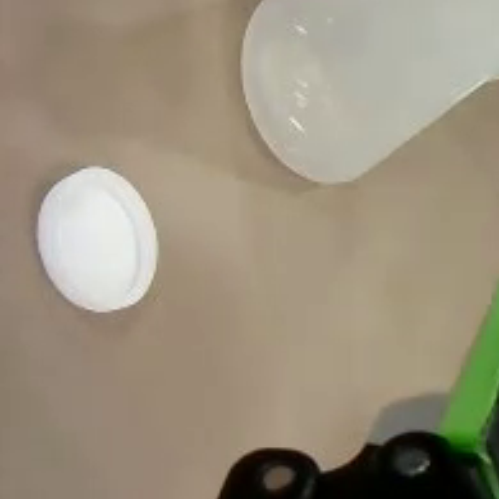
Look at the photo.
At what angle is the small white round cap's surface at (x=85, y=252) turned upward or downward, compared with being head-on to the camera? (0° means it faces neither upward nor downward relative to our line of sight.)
up by 11 degrees
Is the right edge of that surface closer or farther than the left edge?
farther
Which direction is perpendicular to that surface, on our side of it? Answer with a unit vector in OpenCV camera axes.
x=0.71, y=-0.18, z=-0.68
